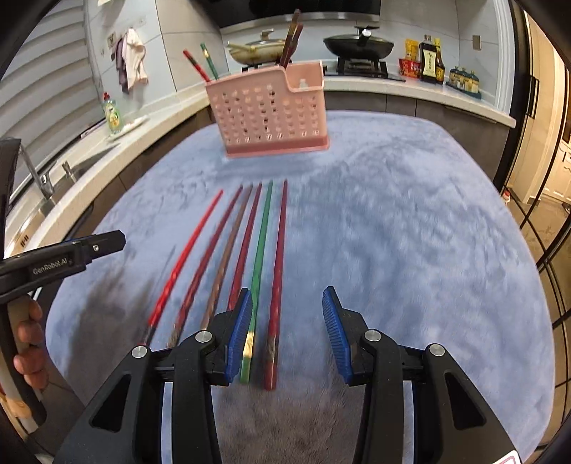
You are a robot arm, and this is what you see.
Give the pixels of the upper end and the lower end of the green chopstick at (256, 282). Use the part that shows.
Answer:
(270, 180) and (246, 383)
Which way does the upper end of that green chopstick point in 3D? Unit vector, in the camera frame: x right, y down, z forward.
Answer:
[0.03, -0.71, 0.71]
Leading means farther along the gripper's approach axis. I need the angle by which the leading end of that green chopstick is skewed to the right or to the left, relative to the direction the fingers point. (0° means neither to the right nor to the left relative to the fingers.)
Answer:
2 degrees to the right.
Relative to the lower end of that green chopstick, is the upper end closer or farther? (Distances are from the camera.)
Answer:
Farther.
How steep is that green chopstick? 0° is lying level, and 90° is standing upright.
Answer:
1 degree.
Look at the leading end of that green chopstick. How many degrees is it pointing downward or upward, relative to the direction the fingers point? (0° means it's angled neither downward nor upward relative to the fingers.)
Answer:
32 degrees upward.
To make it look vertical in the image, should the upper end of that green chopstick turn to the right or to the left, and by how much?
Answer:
Turn it 7 degrees to the left.
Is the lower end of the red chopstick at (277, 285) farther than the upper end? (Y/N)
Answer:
N
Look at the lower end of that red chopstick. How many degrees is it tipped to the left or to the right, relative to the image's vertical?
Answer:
4 degrees to the left.
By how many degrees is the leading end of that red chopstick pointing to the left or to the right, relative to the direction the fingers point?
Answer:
3 degrees to the right.
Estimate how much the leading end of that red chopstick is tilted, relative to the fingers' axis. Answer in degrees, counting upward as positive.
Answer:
33
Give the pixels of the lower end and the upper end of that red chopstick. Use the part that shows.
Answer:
(269, 390) and (285, 179)
